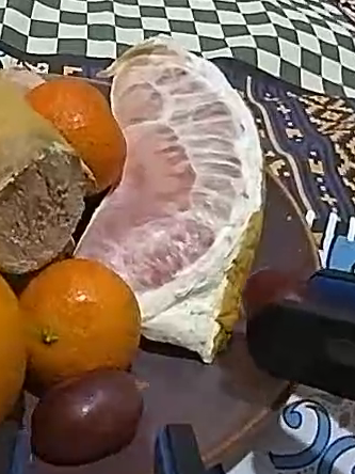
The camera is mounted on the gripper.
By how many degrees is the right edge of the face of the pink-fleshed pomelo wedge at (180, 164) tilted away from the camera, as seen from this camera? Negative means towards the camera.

1

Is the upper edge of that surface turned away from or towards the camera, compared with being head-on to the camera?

Away.

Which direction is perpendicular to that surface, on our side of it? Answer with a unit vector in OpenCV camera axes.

x=0.02, y=-0.56, z=-0.83

